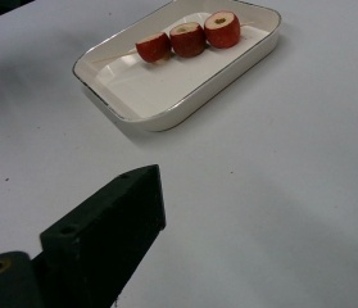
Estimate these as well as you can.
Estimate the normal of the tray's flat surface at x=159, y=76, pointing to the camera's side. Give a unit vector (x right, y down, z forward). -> x=-0.44, y=-0.60, z=-0.67
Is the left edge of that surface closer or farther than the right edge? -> Farther.
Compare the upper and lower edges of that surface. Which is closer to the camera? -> Lower.
